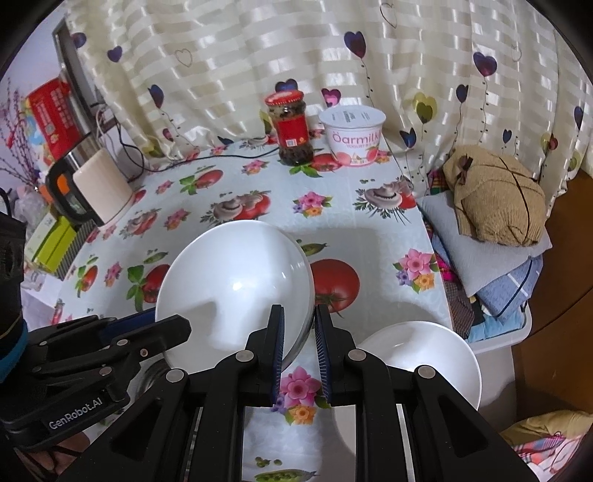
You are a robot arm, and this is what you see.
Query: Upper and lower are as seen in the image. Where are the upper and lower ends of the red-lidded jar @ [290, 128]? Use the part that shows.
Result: [284, 90] and [296, 165]
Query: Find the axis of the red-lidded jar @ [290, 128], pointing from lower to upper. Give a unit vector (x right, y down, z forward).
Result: [-0.13, -0.62, -0.77]
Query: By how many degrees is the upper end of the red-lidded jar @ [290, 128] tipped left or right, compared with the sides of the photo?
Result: left by 10°
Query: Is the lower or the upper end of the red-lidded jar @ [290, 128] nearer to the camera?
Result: the upper end
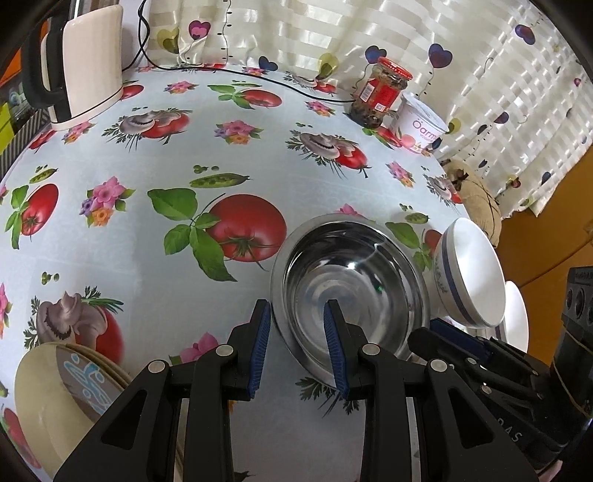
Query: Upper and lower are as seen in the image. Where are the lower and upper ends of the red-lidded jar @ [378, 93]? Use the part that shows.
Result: [360, 125] and [396, 63]
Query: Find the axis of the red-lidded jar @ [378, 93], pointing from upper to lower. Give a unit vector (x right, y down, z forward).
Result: [-0.28, 0.48, 0.83]
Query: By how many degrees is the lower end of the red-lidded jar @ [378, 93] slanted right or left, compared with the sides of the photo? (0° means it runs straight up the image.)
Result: left by 30°
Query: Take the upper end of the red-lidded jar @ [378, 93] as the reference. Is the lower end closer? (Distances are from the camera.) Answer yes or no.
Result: no
